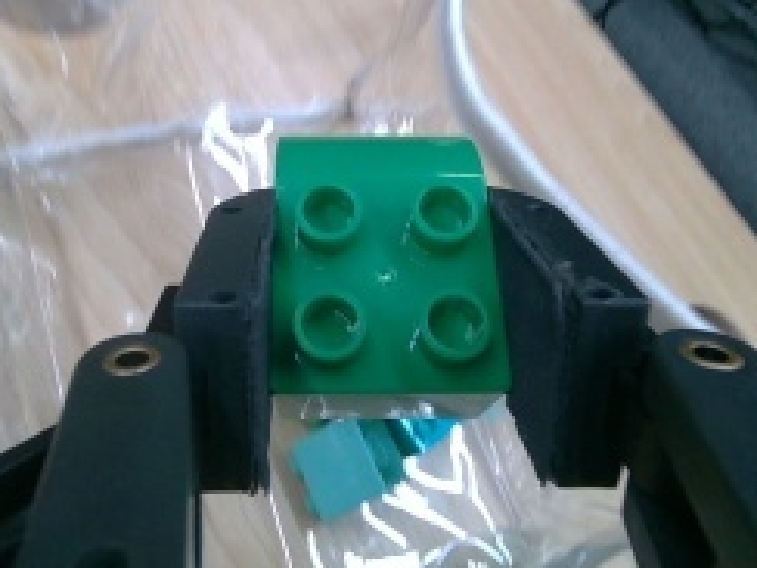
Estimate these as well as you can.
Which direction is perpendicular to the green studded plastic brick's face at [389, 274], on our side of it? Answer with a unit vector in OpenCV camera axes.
x=0.08, y=-0.32, z=-0.95

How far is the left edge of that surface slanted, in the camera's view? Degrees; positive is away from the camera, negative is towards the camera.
-6

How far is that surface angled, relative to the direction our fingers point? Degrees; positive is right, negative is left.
-1

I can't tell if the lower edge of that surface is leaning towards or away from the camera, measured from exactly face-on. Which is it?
Towards

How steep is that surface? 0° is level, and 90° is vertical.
16°

